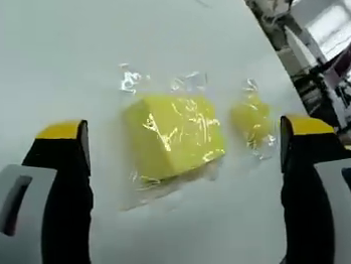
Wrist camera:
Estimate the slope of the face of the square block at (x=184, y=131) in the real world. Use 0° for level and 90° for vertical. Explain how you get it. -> Normal (right, down, forward): (0.64, -0.32, -0.70)
Up: (0.66, -0.31, -0.69)
Result: 1 degree
